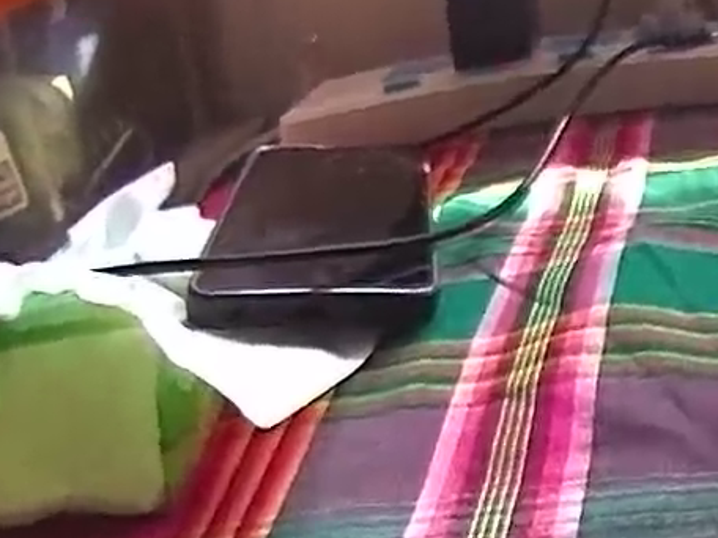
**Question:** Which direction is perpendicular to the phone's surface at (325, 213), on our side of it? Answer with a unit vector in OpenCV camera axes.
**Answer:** (0.05, -0.93, -0.37)

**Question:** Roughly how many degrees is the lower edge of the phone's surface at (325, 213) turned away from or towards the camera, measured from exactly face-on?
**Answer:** towards the camera by 71°

